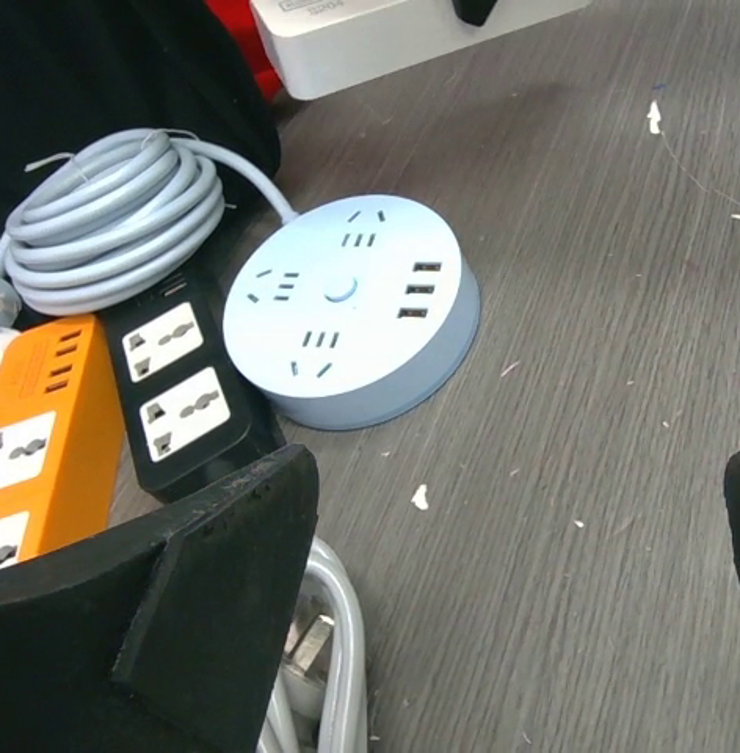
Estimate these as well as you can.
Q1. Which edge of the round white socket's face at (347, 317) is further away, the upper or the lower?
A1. Upper.

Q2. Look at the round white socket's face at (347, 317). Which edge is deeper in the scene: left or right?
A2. Left.

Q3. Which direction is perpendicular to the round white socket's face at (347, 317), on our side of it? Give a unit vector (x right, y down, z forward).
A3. [-0.37, -0.50, -0.78]

